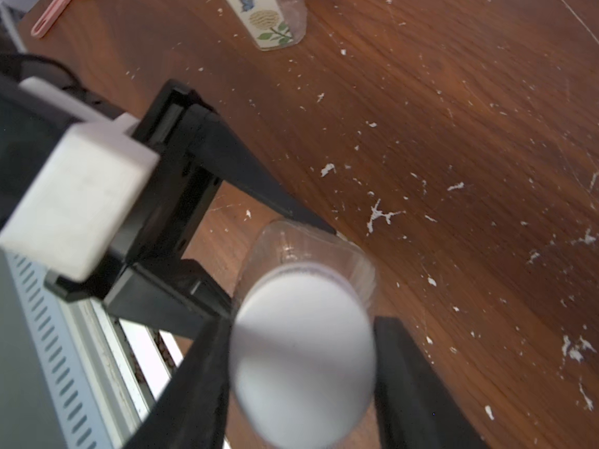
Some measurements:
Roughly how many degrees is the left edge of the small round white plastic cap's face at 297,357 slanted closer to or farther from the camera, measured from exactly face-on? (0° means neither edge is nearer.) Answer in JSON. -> {"direction": "closer", "degrees": 1}
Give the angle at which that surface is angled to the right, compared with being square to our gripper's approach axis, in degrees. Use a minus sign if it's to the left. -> 0
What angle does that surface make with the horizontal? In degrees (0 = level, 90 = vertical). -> 23°
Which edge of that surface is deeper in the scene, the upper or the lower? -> lower
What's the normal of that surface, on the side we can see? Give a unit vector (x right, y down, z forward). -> x=0.03, y=0.15, z=-0.99
